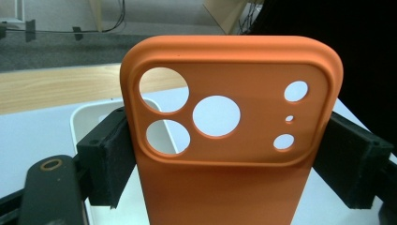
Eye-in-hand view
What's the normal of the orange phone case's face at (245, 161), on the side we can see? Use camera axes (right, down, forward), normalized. [-0.03, 0.43, -0.90]
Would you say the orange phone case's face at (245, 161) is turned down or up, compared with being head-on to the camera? down
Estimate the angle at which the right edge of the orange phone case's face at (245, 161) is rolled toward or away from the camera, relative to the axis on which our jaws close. 2 deg toward
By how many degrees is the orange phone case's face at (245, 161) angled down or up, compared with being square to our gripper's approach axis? 8 deg down
